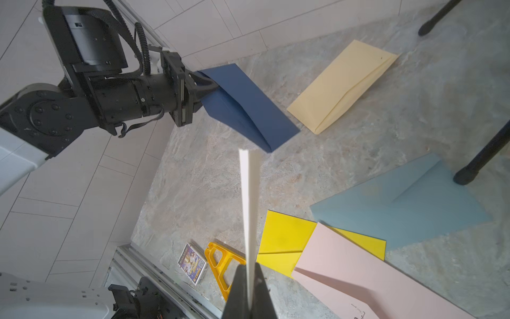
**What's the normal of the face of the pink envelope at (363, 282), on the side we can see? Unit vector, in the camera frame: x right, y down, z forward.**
(-0.45, -0.35, -0.82)

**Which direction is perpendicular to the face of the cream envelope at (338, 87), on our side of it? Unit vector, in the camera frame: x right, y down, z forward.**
(-0.47, -0.37, -0.80)

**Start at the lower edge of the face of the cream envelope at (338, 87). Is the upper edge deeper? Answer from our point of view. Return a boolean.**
True

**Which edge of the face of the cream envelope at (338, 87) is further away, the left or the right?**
The left edge.

